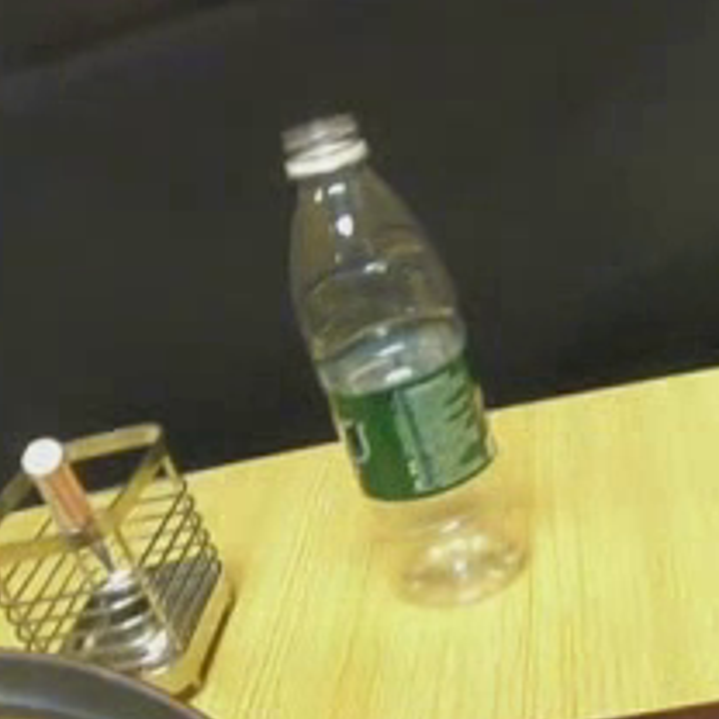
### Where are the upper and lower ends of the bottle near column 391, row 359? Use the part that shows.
column 323, row 117 and column 463, row 600

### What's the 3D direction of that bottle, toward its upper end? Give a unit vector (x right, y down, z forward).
x=-0.25, y=-0.95, z=-0.17

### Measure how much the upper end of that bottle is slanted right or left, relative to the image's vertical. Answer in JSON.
{"direction": "left", "degrees": 16}

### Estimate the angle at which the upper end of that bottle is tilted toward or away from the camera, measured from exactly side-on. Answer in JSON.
{"direction": "toward", "degrees": 11}

